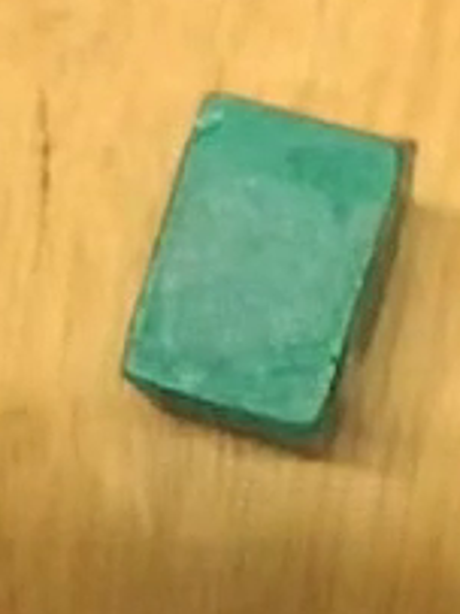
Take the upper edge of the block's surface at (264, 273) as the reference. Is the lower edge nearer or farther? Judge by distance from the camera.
nearer
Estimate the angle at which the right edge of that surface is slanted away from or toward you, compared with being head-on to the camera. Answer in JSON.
{"direction": "toward", "degrees": 4}
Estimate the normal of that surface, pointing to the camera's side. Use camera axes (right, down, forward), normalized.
x=-0.09, y=-0.14, z=-0.99
